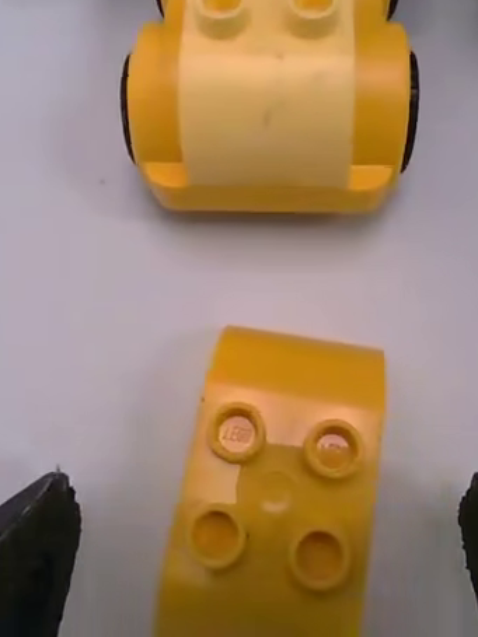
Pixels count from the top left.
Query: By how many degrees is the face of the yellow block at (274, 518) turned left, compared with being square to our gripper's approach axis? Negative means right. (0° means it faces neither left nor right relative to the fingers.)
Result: 3
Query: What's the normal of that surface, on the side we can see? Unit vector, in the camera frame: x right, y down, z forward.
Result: x=-0.08, y=-0.25, z=-0.96
